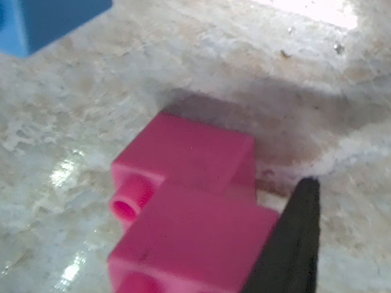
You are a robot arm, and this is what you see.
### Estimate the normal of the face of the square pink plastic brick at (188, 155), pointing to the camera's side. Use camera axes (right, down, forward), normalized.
[-0.10, -0.72, -0.69]

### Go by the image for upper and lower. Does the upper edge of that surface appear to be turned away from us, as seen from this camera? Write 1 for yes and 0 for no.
1

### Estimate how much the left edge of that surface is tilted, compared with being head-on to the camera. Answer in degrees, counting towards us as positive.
-9

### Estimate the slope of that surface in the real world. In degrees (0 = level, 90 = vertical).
89 degrees

